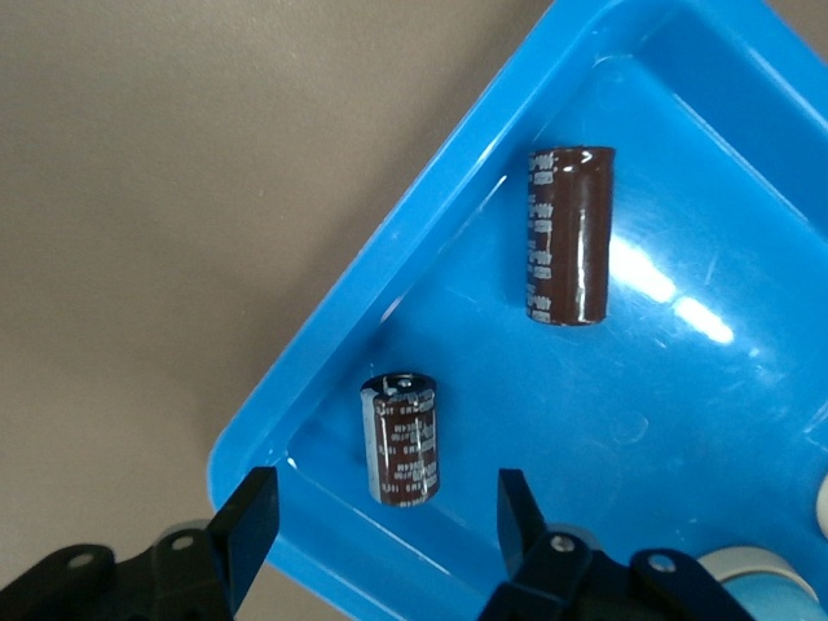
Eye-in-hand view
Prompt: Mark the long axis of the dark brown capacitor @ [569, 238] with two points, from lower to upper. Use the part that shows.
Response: [568, 325] and [570, 147]

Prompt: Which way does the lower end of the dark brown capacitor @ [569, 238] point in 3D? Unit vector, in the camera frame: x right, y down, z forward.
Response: [0.05, 0.97, 0.23]

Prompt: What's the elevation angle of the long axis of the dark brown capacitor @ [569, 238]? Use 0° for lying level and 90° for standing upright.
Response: 0°

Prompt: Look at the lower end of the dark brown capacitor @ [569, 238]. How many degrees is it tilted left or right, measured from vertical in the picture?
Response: Left by 1°

